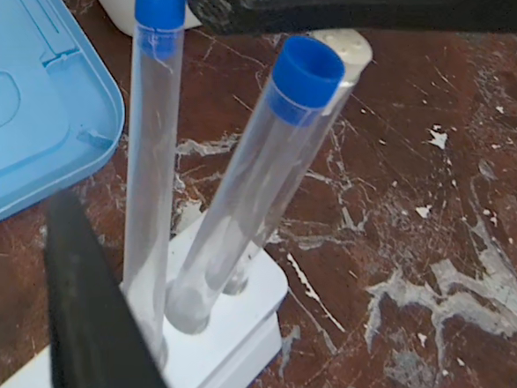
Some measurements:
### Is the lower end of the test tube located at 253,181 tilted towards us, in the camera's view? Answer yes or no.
no

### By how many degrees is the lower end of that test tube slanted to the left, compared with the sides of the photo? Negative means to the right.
28

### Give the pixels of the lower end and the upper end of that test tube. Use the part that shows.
176,328 and 324,44

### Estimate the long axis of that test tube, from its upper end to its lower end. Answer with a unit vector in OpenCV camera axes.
x=-0.34, y=0.53, z=0.78

